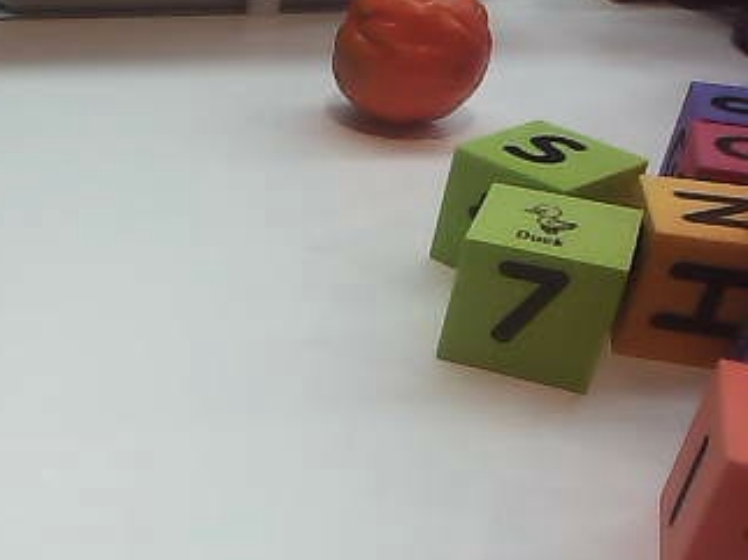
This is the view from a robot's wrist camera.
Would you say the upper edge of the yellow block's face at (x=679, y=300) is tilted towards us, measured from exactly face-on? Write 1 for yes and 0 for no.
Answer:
1
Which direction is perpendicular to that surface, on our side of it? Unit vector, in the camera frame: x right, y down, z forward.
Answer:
x=-0.11, y=0.48, z=-0.87
